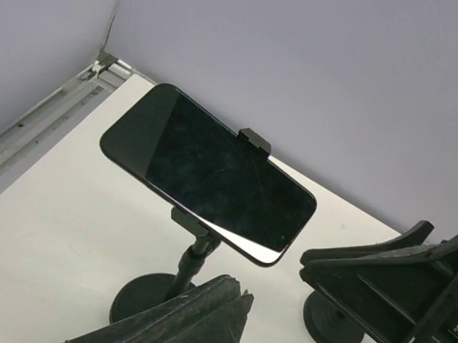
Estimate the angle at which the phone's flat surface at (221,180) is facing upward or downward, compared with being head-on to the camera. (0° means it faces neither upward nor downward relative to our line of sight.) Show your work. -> Normal (right, down, forward): x=0.10, y=-0.22, z=-0.97
Result: 12 deg upward.
